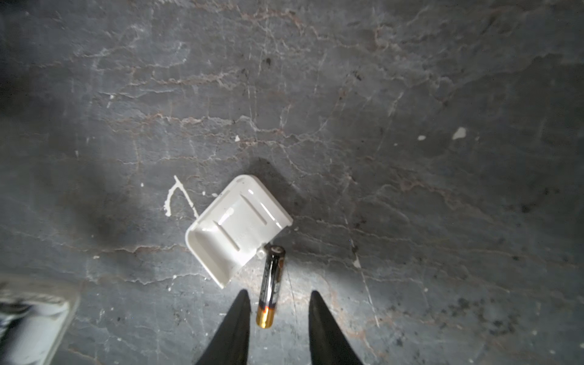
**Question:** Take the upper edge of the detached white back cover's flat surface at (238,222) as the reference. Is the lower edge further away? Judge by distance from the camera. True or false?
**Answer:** True.

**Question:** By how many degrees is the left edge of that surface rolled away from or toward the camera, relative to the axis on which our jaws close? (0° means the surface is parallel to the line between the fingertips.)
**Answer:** Away by 6 deg.

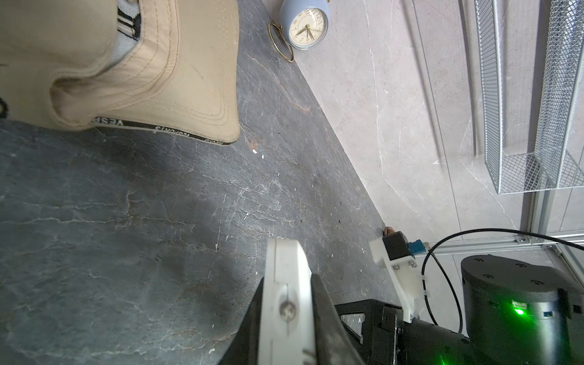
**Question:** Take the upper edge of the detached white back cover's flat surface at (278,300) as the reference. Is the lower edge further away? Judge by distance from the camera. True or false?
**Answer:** False.

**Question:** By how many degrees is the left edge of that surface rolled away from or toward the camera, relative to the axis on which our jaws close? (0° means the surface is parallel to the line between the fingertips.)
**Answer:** Toward by 1 deg.

